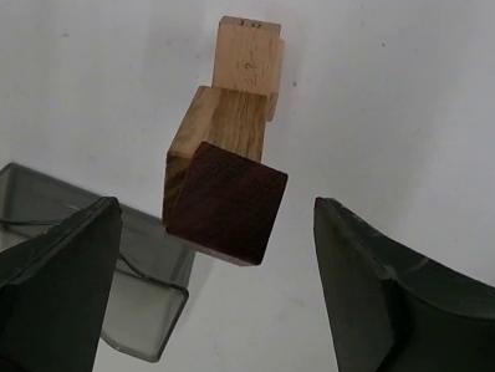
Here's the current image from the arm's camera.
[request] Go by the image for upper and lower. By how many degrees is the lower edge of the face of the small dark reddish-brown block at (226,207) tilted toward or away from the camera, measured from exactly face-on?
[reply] Toward the camera by 5°.
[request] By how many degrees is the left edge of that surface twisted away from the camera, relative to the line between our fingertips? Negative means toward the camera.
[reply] 3
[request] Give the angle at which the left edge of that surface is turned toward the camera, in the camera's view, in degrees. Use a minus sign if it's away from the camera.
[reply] -4
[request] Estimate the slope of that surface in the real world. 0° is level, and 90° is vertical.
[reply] 40°.
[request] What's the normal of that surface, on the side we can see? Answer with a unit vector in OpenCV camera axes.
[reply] x=-0.02, y=-0.13, z=-0.99
